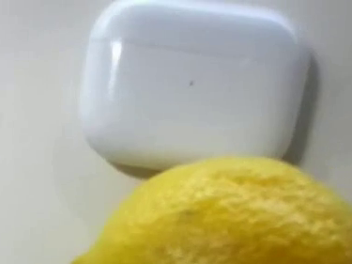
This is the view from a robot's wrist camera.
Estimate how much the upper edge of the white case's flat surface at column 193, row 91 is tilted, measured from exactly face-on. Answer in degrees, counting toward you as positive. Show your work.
Normal (right, down, forward): [0.05, -0.15, -0.99]
Result: -12
